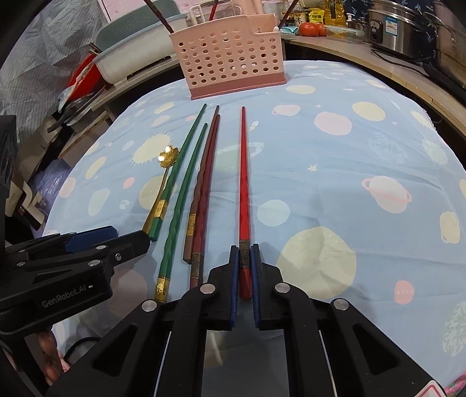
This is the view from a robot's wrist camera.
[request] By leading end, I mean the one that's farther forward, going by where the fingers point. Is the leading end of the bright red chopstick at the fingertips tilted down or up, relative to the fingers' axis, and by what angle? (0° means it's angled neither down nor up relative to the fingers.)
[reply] Up by 38°.
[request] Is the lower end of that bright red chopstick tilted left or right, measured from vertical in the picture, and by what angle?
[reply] Right by 1°.
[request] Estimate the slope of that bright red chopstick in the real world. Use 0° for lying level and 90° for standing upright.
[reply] 2°.
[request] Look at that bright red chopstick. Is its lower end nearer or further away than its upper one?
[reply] Nearer.
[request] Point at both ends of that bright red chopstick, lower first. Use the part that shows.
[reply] (245, 300) and (243, 106)
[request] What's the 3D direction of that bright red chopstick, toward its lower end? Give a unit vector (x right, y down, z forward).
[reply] (-0.03, 0.78, -0.63)
